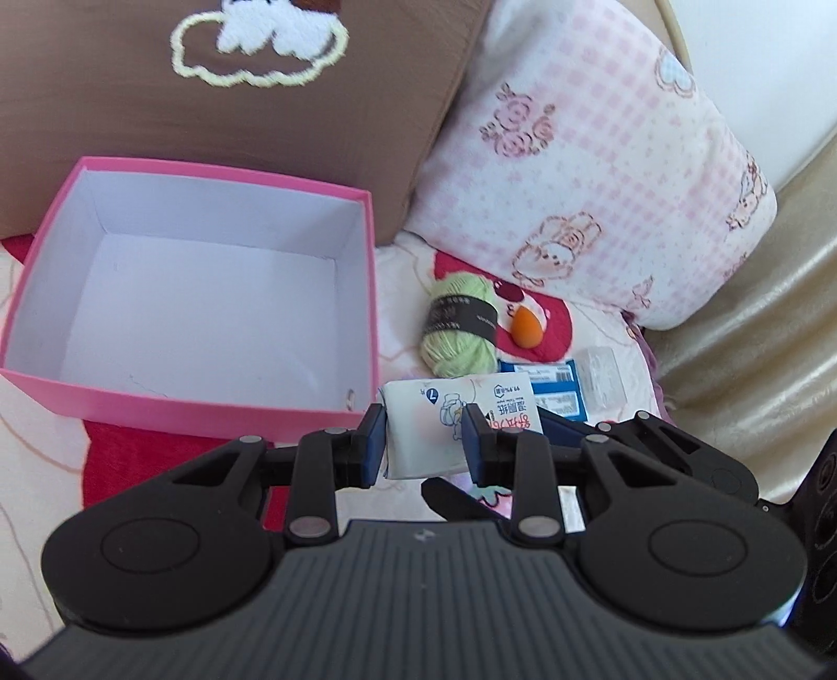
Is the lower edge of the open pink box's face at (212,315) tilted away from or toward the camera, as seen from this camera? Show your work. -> Normal (right, down, forward): x=0.41, y=-0.41, z=-0.82
Result: Toward the camera
